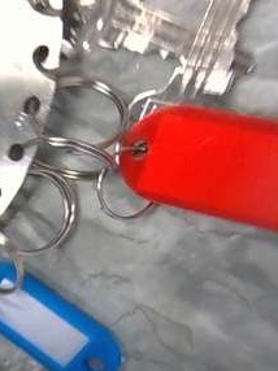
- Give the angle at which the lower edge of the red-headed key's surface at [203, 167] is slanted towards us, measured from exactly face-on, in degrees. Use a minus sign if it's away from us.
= -3
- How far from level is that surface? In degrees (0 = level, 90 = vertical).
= 2 degrees
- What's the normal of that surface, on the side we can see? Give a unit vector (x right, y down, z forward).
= x=-0.09, y=0.07, z=-0.99
